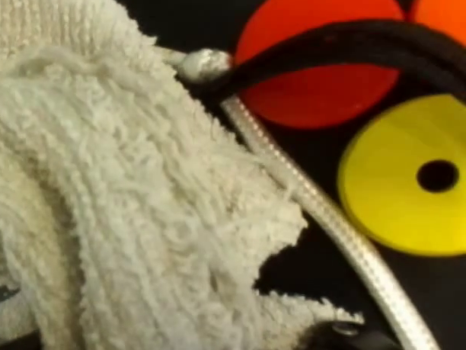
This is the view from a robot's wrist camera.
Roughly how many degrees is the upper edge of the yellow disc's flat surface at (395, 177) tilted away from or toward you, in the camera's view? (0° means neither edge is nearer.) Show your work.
Normal (right, down, forward): (-0.21, 0.01, -0.98)
Result: toward by 1 deg
